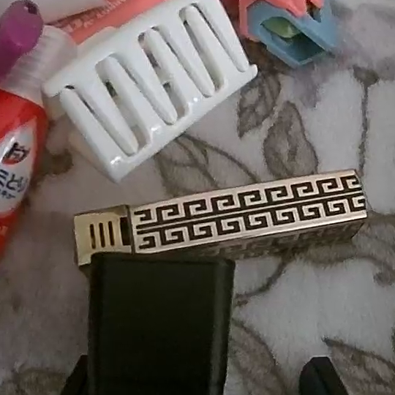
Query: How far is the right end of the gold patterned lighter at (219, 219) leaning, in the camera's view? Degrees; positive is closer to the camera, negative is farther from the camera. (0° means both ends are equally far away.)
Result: -6
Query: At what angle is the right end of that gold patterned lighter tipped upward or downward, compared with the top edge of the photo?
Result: 9 degrees up.
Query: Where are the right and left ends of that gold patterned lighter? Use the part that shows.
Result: (366, 198) and (73, 243)
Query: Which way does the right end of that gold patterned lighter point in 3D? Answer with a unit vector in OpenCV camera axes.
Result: [0.99, -0.15, 0.05]
